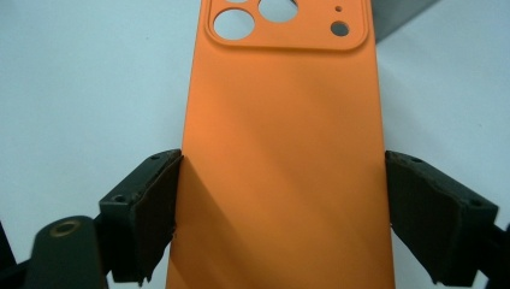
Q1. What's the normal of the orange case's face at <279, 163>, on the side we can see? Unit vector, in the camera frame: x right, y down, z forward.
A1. [-0.03, -0.23, -0.97]

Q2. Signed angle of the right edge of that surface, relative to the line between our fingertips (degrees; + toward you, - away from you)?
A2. 2

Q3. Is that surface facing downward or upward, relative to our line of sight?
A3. upward

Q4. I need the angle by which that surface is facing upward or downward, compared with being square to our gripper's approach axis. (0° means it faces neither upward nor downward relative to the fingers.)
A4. 32° upward

